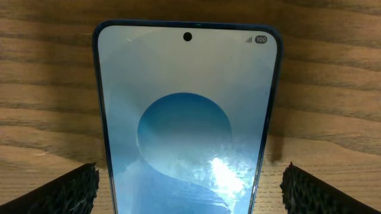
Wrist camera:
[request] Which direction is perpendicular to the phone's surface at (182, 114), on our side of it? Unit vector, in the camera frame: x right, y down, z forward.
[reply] [0.00, 0.33, -0.94]
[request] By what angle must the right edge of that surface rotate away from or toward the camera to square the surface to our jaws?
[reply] turn it toward the camera by 1 deg
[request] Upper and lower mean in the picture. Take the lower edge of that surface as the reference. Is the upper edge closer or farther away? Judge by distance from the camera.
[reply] closer
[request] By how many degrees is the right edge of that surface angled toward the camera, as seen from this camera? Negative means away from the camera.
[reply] 2
